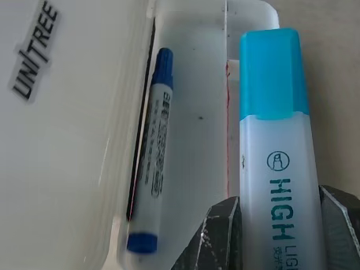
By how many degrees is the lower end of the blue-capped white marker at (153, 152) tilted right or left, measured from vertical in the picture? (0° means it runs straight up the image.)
left by 7 deg
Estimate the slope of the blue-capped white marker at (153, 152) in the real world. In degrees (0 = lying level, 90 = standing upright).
1 deg
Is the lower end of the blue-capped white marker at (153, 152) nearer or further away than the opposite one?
nearer
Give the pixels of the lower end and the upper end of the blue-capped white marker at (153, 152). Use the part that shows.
(141, 253) and (166, 48)
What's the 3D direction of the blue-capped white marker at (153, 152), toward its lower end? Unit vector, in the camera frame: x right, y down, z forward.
x=-0.08, y=0.83, z=-0.55
